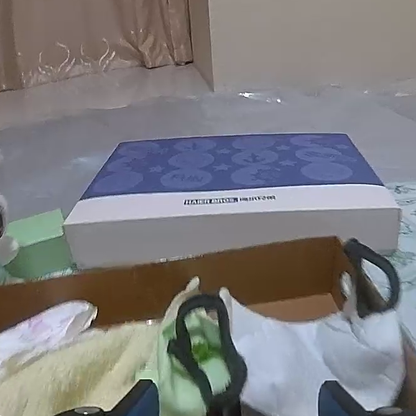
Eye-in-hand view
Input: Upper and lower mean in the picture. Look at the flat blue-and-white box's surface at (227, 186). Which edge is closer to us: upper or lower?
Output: The lower edge.
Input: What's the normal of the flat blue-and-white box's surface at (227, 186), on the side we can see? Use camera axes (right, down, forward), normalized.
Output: [-0.08, -0.90, -0.43]
